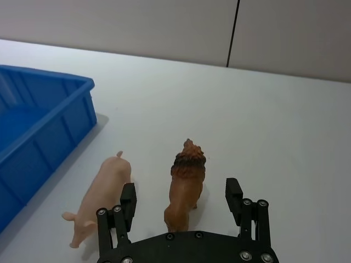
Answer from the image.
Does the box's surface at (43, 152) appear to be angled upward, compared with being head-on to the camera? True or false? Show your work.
Normal (right, down, forward): x=0.96, y=0.26, z=-0.13
Result: False

